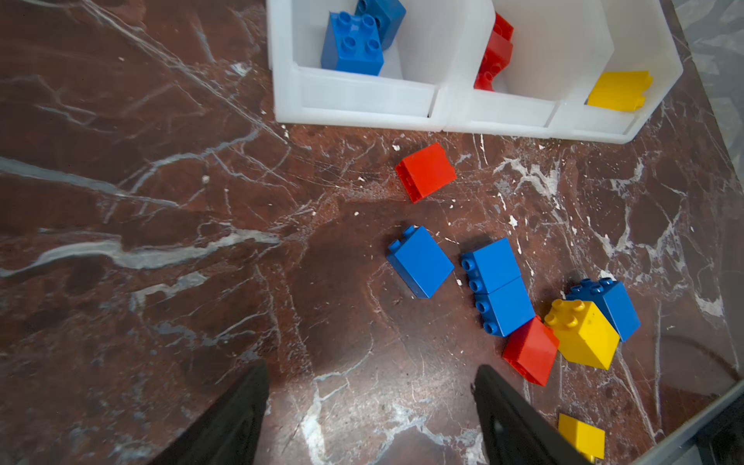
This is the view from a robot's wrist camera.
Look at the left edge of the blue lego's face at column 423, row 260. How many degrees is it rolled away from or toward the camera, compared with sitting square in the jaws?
Toward by 19 degrees.

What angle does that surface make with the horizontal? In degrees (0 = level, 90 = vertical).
0 degrees.

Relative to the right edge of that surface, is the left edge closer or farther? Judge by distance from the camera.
Closer.

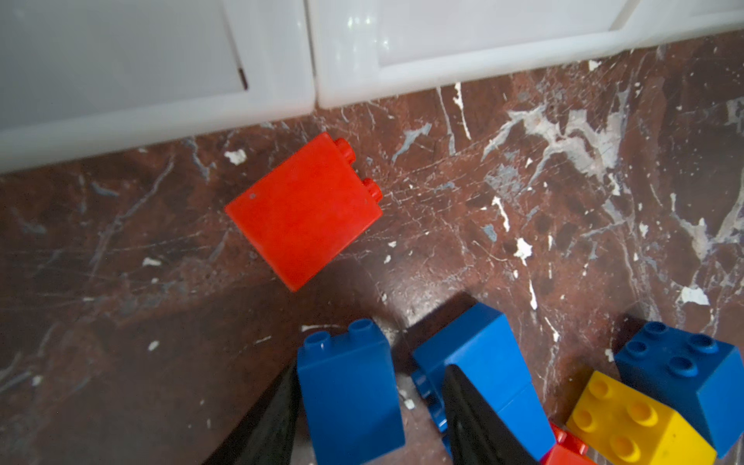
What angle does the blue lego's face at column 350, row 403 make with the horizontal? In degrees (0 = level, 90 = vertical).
5 degrees.

